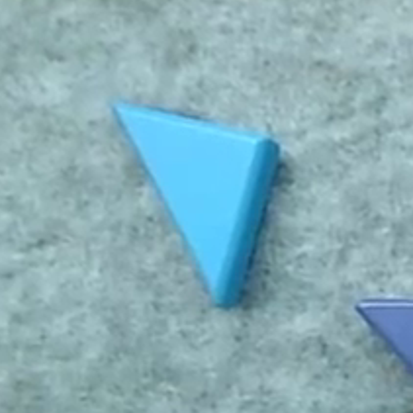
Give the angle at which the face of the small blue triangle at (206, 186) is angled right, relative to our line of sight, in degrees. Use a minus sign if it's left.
-28
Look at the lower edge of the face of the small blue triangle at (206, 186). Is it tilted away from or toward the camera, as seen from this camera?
Toward.
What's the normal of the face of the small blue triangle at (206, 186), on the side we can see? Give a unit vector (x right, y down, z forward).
(-0.46, -0.16, -0.87)
